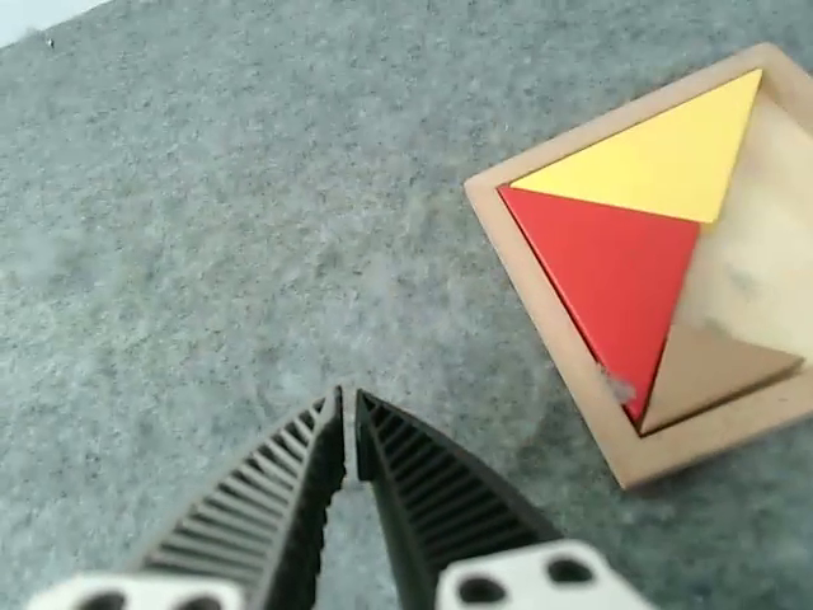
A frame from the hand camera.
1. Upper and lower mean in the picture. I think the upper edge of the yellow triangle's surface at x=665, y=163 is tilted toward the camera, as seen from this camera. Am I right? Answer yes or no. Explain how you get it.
Normal (right, down, forward): [-0.27, -0.47, -0.84]
Result: No
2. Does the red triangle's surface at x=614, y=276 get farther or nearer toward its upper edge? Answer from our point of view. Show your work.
Normal (right, down, forward): [-0.28, -0.46, -0.84]
Result: Farther
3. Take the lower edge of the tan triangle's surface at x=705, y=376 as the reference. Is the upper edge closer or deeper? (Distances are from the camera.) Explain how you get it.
Normal (right, down, forward): [-0.27, -0.43, -0.86]
Result: Deeper
